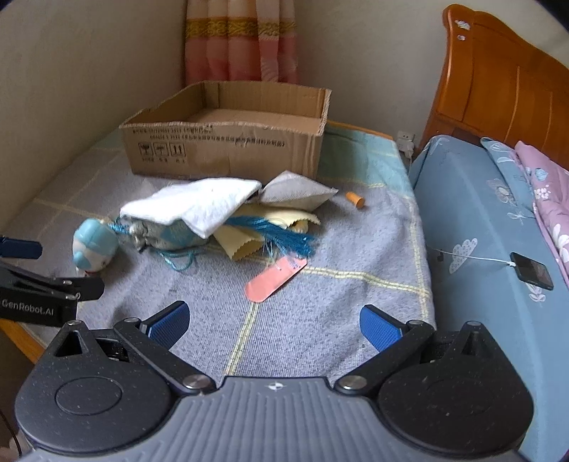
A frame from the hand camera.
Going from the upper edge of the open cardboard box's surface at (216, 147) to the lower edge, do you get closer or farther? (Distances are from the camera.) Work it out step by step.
Normal (right, down, forward): x=-0.16, y=0.68, z=-0.71
Result: Farther.

